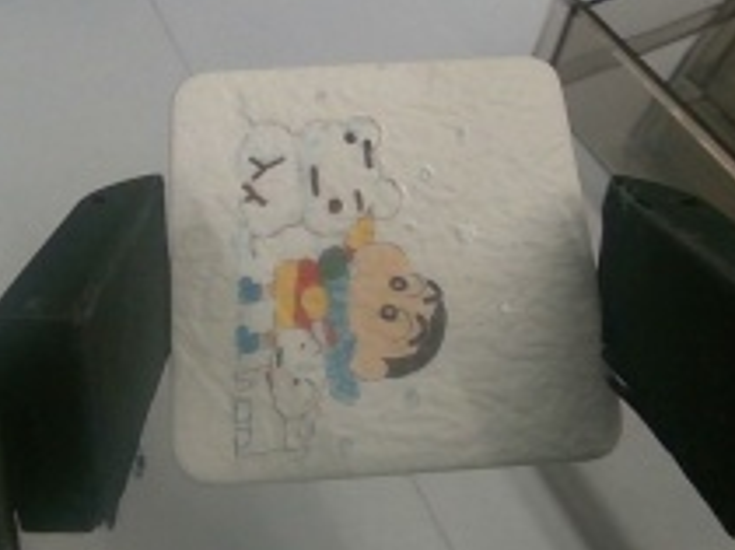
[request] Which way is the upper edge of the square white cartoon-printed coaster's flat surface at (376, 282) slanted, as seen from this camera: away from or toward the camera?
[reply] Away.
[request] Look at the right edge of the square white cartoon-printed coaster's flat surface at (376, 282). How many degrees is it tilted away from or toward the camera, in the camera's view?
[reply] Away by 4 degrees.
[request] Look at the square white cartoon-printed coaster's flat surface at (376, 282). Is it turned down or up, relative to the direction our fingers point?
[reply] Up.
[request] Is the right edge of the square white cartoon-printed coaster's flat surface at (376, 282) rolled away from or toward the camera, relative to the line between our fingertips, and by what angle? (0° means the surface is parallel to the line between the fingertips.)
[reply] Toward by 1 degree.
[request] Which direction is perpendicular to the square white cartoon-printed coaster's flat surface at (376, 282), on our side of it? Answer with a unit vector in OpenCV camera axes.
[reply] x=0.06, y=-0.21, z=-0.98
